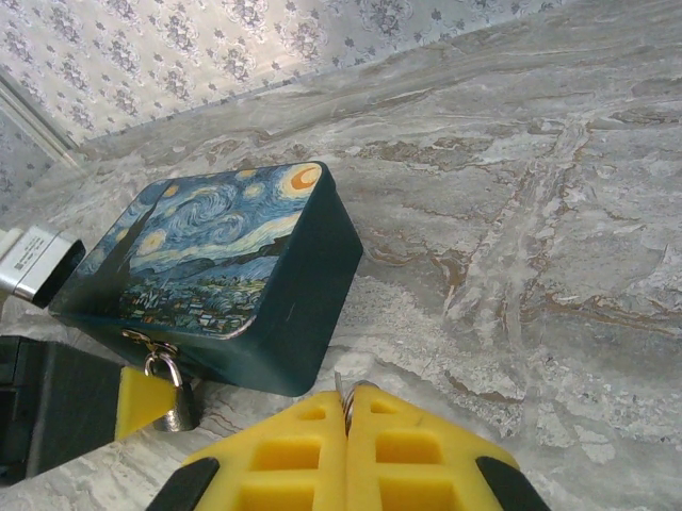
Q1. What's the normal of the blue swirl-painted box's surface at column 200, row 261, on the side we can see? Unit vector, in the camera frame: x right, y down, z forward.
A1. x=-0.35, y=-0.62, z=-0.71

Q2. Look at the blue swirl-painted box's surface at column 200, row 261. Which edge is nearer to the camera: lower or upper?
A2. the lower edge

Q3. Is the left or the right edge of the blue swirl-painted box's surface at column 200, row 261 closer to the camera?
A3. the right edge

